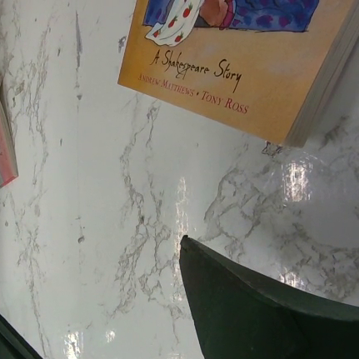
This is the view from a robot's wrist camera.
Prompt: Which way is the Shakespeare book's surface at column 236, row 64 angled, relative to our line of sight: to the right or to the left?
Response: left

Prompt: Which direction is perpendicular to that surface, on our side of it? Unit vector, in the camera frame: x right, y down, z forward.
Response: (-0.73, -0.07, -0.68)

